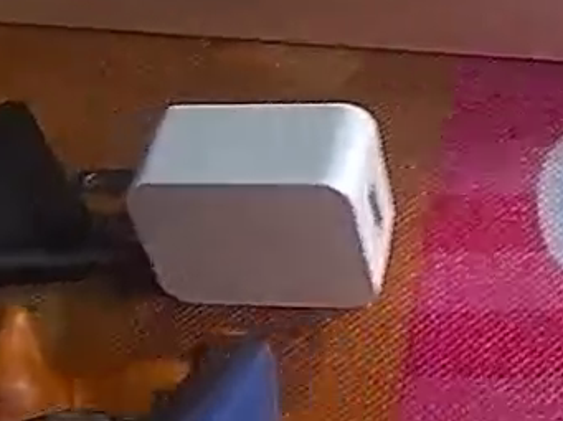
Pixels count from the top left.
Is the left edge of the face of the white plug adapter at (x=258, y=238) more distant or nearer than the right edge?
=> More distant.
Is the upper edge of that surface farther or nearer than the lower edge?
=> Nearer.
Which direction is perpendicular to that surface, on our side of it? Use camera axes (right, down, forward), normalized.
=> x=-0.20, y=0.69, z=-0.69
